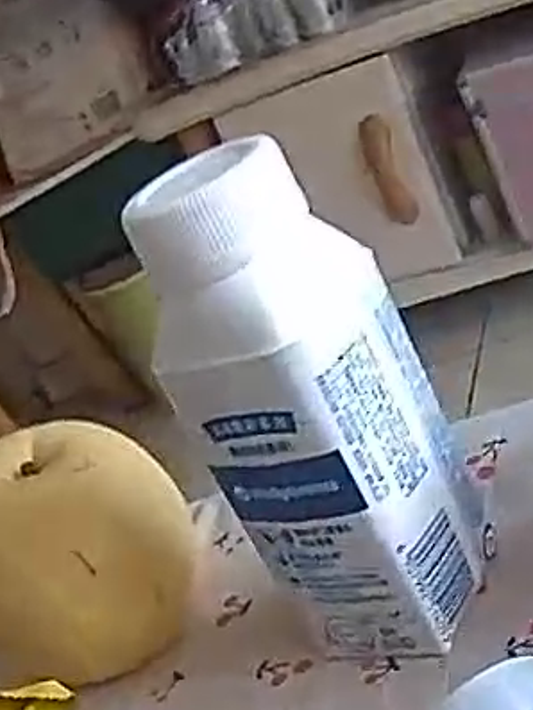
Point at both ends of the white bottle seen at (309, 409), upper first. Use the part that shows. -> (194, 156) and (431, 661)
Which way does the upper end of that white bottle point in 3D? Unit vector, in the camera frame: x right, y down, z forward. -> x=-0.41, y=-0.86, z=-0.31
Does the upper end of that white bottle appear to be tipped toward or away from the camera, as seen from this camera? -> Toward
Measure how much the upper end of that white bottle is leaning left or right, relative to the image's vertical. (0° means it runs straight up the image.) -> Left by 25°
